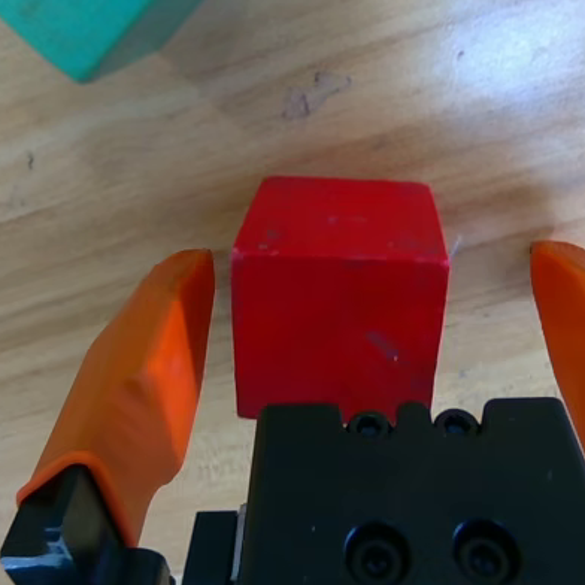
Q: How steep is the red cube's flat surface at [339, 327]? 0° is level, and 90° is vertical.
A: 1°
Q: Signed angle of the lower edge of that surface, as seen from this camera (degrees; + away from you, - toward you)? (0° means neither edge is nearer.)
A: 33
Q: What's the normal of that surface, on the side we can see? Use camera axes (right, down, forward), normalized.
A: (-0.10, 0.49, -0.86)
